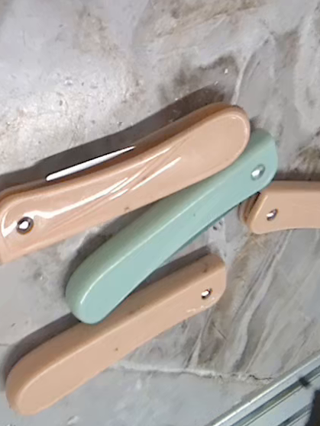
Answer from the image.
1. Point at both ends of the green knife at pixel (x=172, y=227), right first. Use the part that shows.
(x=281, y=148) and (x=67, y=304)
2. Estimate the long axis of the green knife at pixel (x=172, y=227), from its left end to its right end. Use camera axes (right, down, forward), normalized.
(0.80, -0.55, 0.25)
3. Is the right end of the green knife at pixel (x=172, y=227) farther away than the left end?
yes
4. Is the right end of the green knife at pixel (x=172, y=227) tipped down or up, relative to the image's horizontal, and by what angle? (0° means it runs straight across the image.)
36 degrees up
